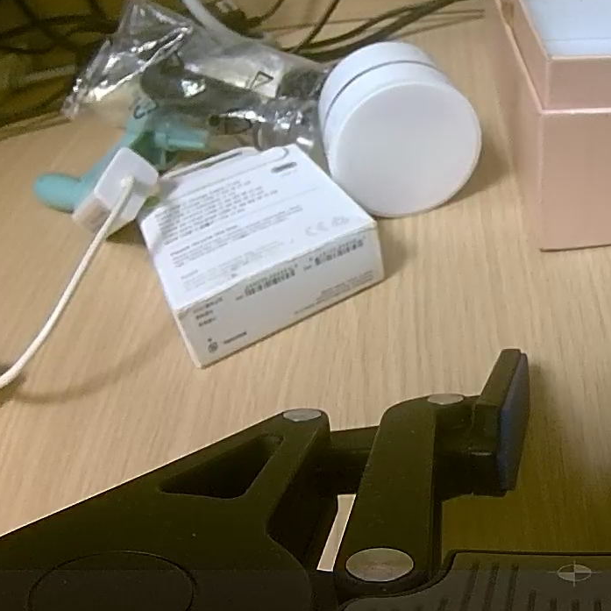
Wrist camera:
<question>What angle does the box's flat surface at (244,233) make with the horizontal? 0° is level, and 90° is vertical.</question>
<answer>3 degrees</answer>
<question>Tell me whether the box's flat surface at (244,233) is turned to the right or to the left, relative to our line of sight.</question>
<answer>left</answer>
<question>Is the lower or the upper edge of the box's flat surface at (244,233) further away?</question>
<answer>the upper edge</answer>
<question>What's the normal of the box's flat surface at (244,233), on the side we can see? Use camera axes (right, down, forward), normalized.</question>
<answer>(-0.19, -0.71, -0.68)</answer>
